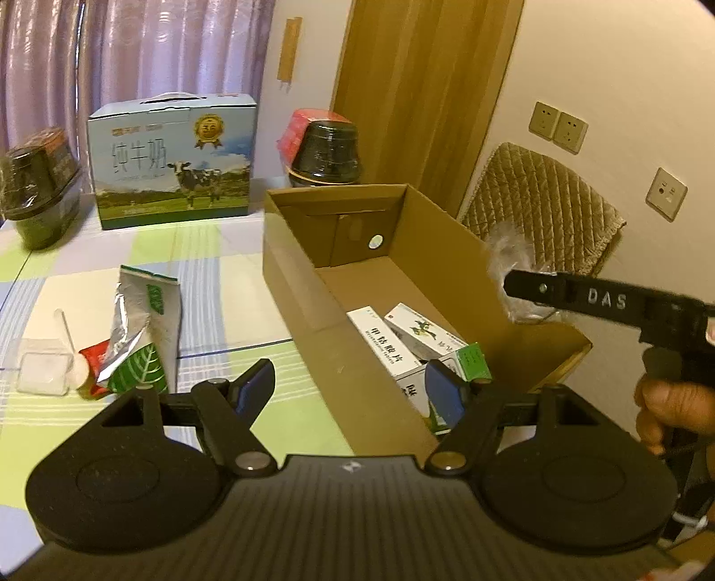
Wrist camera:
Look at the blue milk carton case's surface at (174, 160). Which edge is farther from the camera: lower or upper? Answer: lower
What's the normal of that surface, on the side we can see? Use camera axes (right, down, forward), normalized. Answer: [0.40, 0.65, -0.65]
